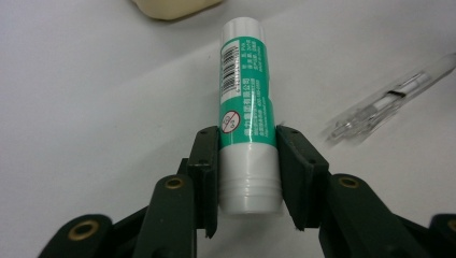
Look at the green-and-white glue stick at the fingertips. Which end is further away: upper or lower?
the upper end

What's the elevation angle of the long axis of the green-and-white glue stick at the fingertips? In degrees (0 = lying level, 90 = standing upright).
6 deg

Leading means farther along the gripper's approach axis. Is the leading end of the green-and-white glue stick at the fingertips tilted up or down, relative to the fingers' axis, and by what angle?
49 deg up

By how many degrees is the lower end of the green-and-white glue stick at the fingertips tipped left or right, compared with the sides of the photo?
1 deg right

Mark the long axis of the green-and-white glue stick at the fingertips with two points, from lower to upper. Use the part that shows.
(247, 214) and (243, 17)

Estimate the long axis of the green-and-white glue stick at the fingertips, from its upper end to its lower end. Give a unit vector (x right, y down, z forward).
x=-0.01, y=0.92, z=-0.40

